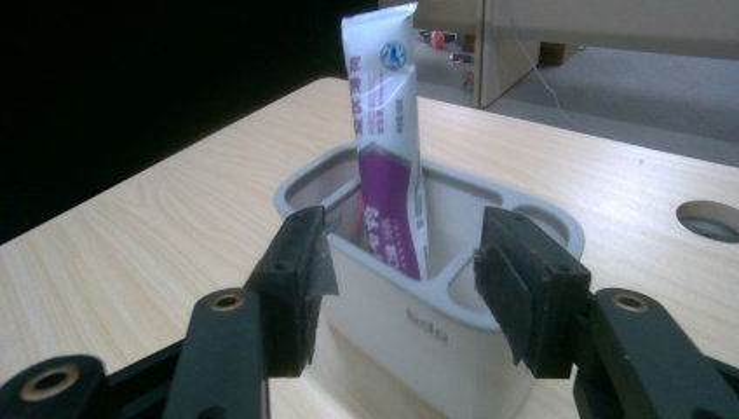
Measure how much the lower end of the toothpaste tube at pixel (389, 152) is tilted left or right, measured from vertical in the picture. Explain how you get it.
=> Ends: lower (402, 282); upper (375, 9)
Result: 6° right
